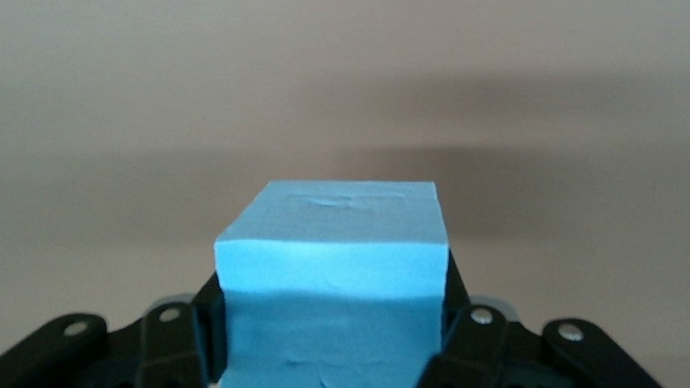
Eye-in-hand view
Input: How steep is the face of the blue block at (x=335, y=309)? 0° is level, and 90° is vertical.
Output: 8 deg
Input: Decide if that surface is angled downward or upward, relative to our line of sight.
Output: Downward
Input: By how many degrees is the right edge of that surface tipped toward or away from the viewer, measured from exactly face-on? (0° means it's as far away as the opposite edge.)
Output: Toward the viewer by 6 deg
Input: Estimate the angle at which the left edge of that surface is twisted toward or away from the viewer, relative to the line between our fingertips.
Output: Away from the viewer by 2 deg
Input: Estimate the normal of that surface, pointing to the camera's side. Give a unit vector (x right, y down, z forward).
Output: [-0.09, 0.26, -0.96]
